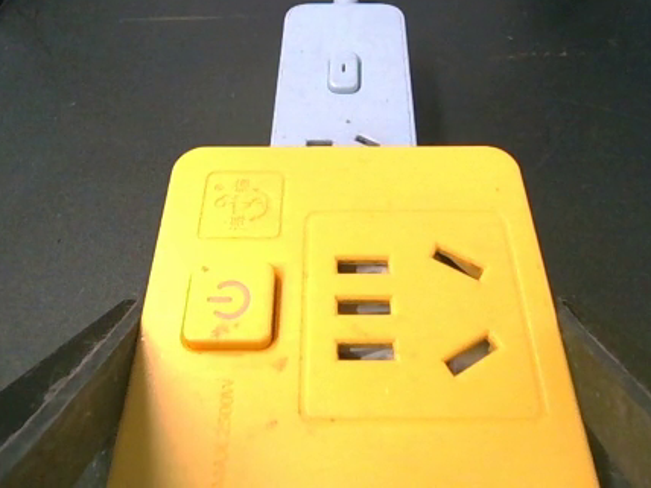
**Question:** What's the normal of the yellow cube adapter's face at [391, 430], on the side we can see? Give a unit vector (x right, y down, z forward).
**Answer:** x=-0.01, y=-0.47, z=-0.88

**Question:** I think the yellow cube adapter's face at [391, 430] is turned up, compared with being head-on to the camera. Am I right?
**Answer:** yes

